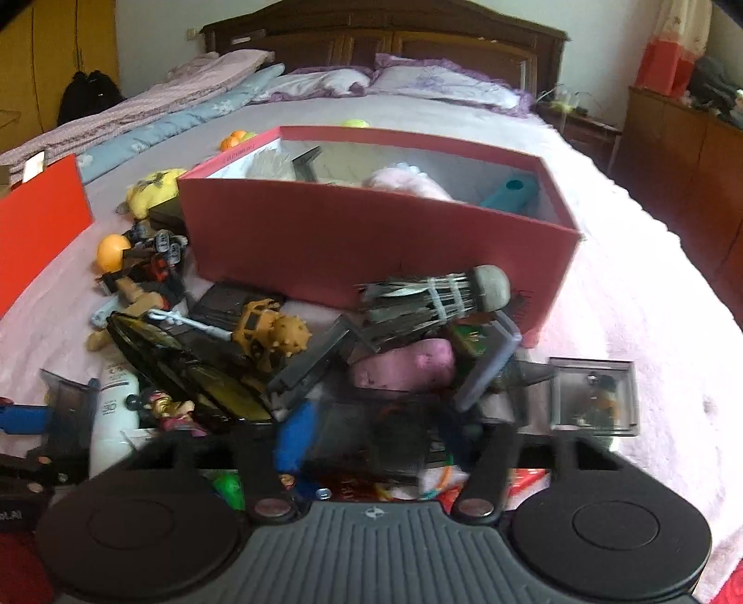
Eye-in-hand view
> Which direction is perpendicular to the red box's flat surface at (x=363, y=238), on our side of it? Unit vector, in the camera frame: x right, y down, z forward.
x=-0.28, y=0.60, z=-0.74
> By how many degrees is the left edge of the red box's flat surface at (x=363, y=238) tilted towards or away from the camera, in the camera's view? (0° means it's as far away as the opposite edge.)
20 degrees away
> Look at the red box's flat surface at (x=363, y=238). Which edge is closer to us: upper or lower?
upper
